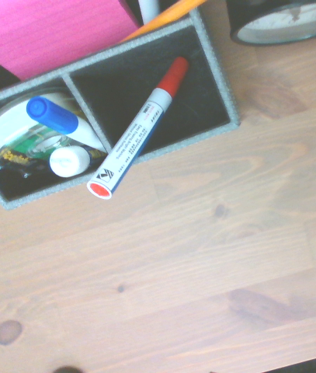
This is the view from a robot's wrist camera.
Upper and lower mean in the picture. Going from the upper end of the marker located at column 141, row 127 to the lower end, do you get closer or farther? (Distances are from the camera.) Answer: closer
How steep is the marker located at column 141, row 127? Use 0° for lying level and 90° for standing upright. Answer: 44 deg
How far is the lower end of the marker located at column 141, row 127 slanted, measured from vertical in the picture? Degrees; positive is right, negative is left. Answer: -33
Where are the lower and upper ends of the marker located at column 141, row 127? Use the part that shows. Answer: column 95, row 195 and column 185, row 59
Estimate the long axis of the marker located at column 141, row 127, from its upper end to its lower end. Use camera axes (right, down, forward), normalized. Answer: [-0.43, 0.76, -0.49]
